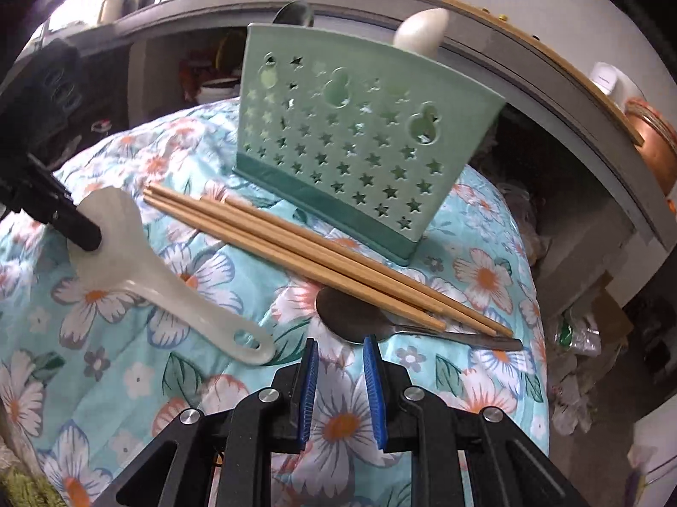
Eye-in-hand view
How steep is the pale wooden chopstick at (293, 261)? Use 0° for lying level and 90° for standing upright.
0 degrees

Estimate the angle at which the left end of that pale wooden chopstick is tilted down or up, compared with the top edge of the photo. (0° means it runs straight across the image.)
24 degrees up

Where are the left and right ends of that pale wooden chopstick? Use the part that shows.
(144, 196) and (445, 328)

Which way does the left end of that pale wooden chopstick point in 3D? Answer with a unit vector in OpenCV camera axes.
[-0.92, -0.40, 0.05]

